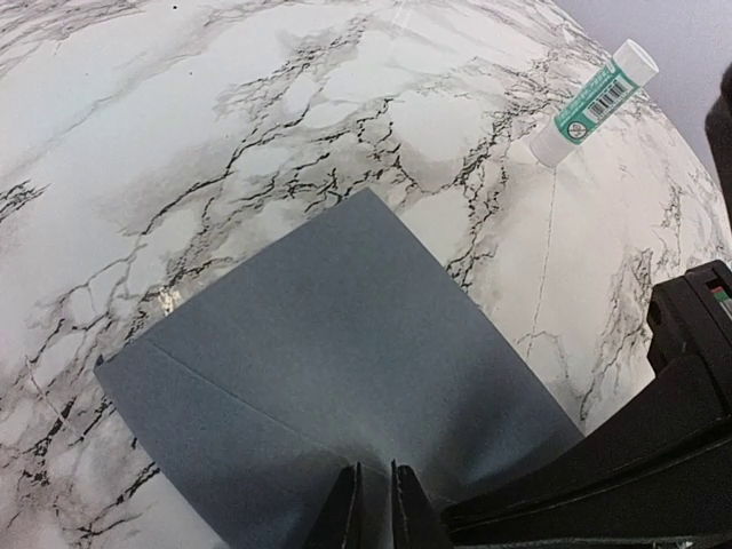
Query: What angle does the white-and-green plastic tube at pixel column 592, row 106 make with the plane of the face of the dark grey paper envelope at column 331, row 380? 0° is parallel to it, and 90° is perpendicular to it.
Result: 89 degrees
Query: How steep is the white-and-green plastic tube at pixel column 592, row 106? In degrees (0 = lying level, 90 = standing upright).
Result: 89 degrees
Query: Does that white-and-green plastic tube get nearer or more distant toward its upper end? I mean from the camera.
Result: nearer
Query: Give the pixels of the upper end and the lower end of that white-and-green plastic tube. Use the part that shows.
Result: column 646, row 52 and column 538, row 160
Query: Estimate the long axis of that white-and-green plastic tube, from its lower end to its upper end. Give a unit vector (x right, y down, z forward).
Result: x=0.29, y=-0.39, z=-0.87
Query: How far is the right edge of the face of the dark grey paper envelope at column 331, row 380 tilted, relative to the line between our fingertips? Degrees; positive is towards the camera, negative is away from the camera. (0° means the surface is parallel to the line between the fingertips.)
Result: -19
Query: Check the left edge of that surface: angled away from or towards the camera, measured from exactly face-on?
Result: towards
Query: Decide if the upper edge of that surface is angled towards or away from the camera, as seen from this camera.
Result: away
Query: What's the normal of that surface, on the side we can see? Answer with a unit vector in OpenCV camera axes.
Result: x=0.30, y=-0.40, z=-0.87
